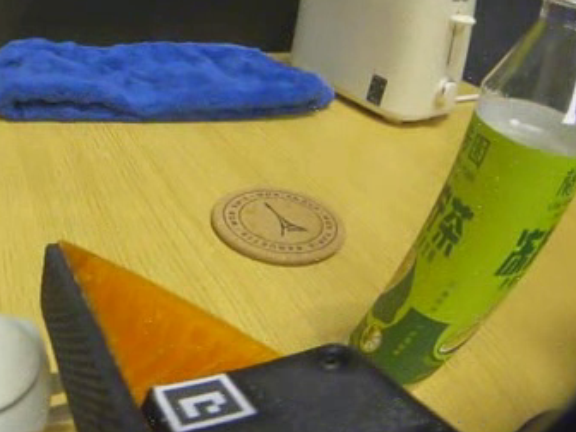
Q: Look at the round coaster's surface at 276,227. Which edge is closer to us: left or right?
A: The left edge.
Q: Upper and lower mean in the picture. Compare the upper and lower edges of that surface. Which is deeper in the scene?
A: The upper edge.
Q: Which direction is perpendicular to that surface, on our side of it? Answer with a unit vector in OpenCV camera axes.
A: [0.26, -0.80, -0.54]
